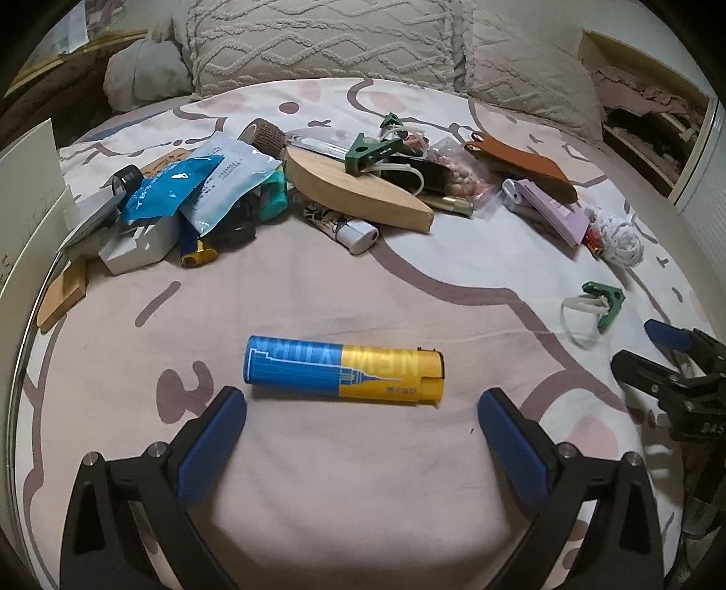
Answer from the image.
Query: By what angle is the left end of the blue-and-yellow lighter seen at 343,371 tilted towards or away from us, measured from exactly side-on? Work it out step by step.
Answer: Ends: left 244,357; right 444,380
Axis, right to left (right, down, forward): x=-0.99, y=-0.12, z=-0.04
Result: 0°.
